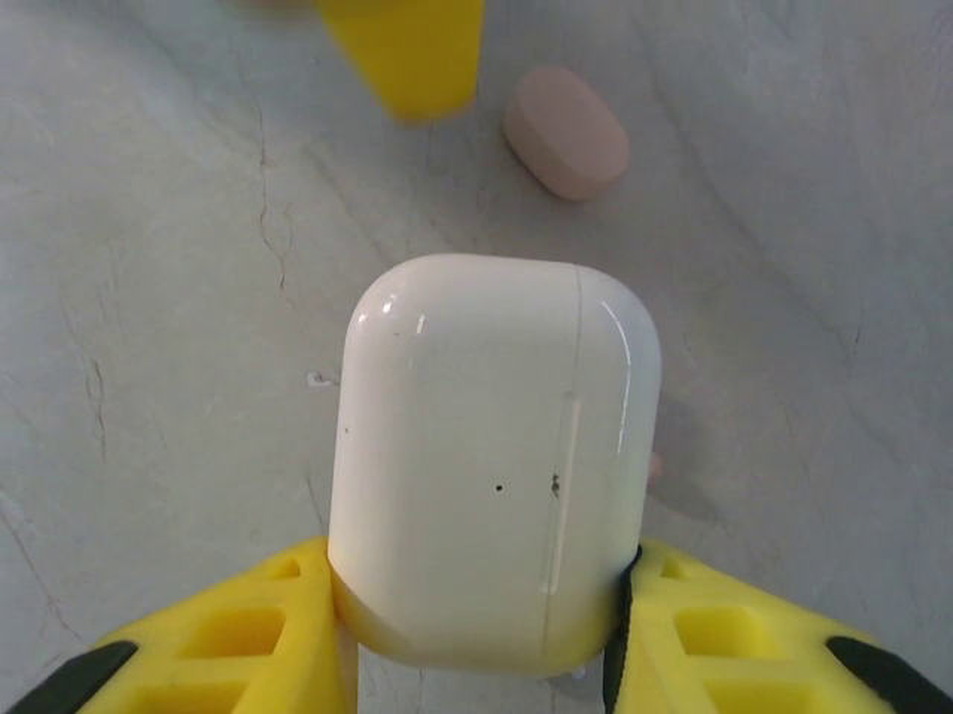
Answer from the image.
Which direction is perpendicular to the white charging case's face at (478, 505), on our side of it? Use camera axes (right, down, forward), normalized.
(0.04, 0.04, -1.00)

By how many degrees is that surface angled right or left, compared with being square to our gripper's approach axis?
2° right

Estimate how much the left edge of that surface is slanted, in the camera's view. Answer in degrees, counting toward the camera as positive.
2

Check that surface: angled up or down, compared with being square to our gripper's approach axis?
up

